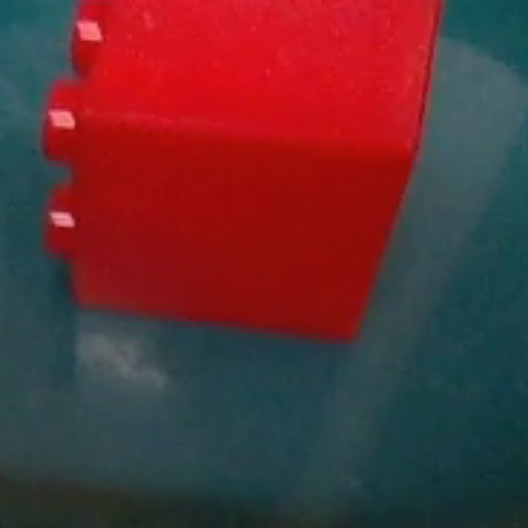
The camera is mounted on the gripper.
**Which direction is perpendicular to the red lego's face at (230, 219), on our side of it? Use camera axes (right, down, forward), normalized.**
[-0.11, 0.69, -0.72]

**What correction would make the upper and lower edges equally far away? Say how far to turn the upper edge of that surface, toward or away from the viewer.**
turn it 42° away from the viewer

